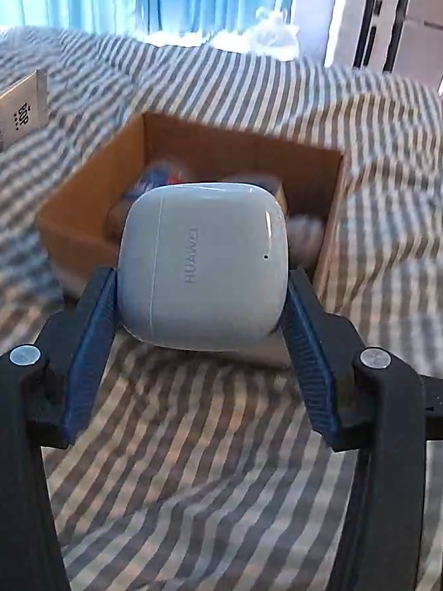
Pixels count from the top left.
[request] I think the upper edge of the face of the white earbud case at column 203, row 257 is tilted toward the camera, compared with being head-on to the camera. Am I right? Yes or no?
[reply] no
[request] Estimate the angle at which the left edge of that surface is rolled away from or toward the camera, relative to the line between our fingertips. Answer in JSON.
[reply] {"direction": "away", "degrees": 9}
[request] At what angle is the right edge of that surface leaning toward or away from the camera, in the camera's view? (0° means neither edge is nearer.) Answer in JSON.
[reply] {"direction": "toward", "degrees": 9}
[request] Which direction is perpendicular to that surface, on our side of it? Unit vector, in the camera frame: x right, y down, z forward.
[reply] (-0.10, -0.16, -0.98)
